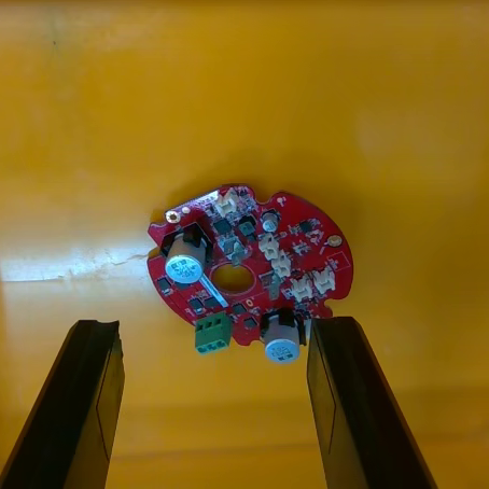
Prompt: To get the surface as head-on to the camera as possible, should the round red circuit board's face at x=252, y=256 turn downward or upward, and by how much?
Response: Turn it up by 42°.

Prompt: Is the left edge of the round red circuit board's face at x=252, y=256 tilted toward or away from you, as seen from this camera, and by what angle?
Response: Away by 1°.

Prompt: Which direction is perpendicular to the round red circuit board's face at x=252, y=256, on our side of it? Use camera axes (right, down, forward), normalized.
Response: [-0.03, 0.65, -0.76]

